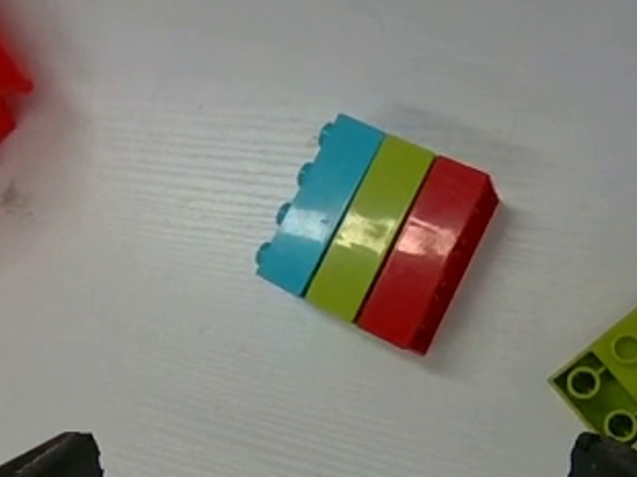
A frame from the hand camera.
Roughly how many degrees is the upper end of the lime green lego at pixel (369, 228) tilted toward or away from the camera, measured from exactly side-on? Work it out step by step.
Ends: upper (412, 142); lower (327, 311)
Axis, lower to upper (right, down, forward): x=0.45, y=-0.89, z=0.05
Result: away from the camera by 5 degrees
